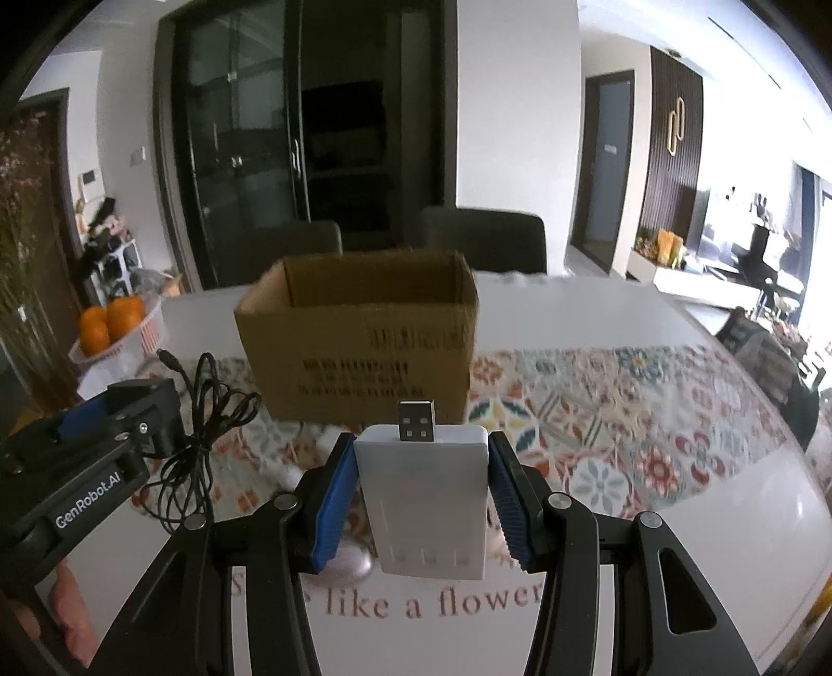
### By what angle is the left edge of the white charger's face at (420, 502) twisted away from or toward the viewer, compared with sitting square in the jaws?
Away by 10 degrees

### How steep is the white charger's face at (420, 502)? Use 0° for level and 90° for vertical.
58 degrees

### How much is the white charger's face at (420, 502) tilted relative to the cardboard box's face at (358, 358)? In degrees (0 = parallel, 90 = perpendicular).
33 degrees

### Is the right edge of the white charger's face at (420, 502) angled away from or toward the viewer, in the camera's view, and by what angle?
Toward by 11 degrees

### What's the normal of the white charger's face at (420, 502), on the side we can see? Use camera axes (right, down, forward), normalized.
x=-0.18, y=0.02, z=-0.98

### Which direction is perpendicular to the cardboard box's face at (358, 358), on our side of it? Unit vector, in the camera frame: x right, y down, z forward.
x=-0.07, y=0.56, z=-0.83

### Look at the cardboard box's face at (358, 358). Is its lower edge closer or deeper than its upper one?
Deeper

